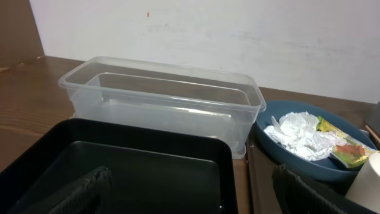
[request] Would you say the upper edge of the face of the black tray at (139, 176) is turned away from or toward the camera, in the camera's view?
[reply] away
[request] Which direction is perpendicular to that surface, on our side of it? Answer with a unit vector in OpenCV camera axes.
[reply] (0.11, -0.84, -0.53)
